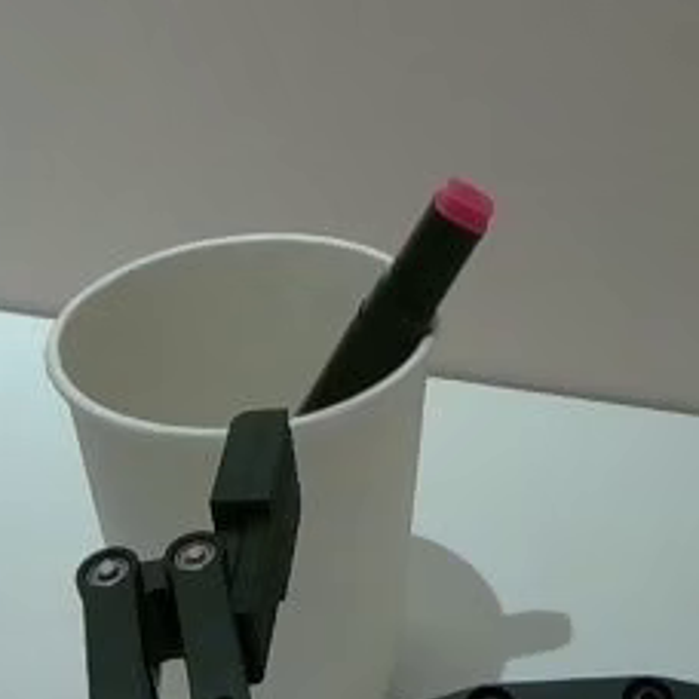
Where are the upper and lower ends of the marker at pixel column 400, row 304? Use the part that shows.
column 481, row 190 and column 315, row 424

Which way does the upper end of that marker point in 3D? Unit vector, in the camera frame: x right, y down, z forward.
(0.54, -0.77, -0.34)

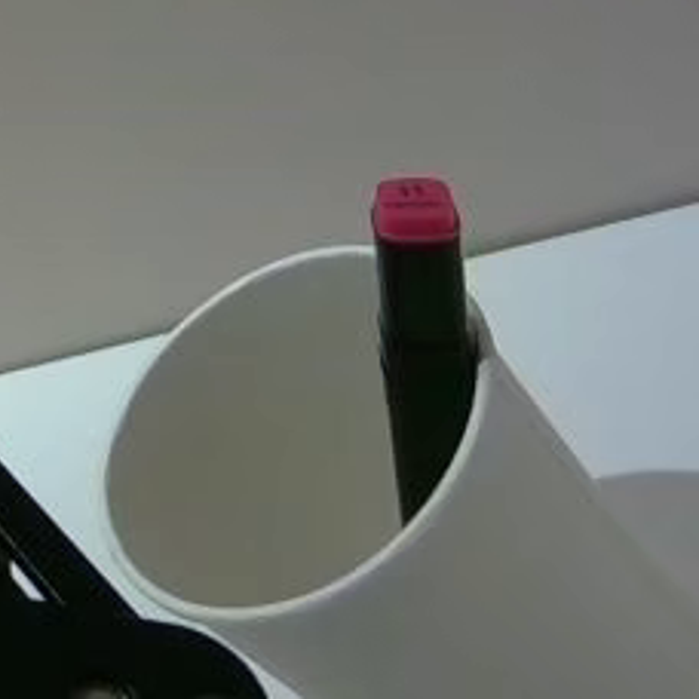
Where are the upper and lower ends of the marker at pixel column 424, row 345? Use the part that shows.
column 422, row 178 and column 425, row 523

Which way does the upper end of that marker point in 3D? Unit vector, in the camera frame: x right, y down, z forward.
(0.04, -0.87, -0.50)

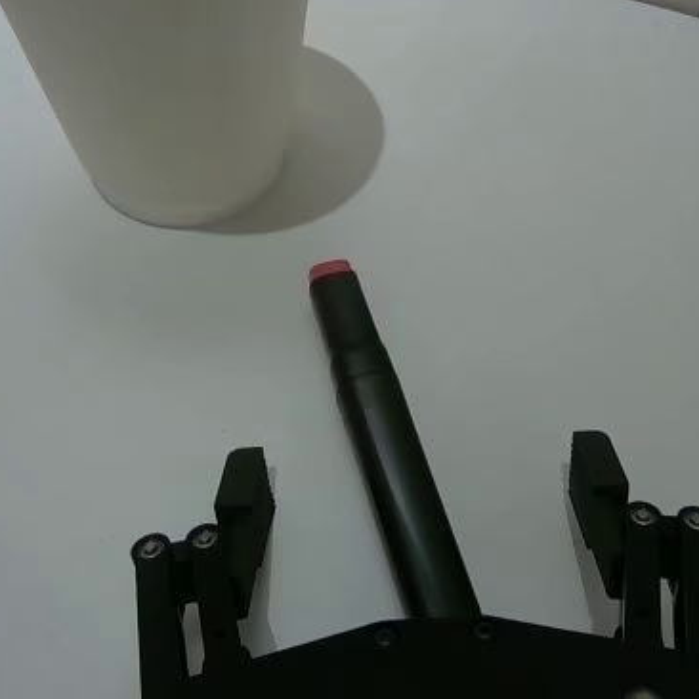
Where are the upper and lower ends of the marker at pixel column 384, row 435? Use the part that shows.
column 326, row 262 and column 448, row 627

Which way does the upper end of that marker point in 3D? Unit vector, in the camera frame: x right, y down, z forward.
(-0.28, -0.84, 0.46)

